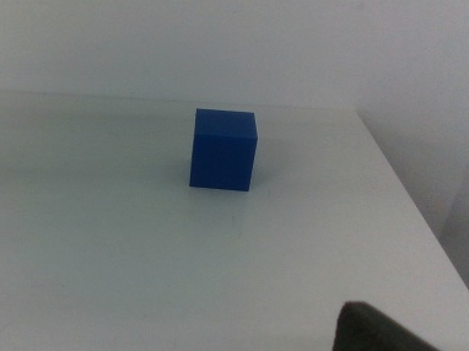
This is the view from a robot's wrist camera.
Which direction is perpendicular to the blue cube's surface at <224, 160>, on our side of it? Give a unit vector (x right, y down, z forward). x=-0.02, y=0.66, z=-0.75
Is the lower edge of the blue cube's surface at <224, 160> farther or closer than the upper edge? Farther
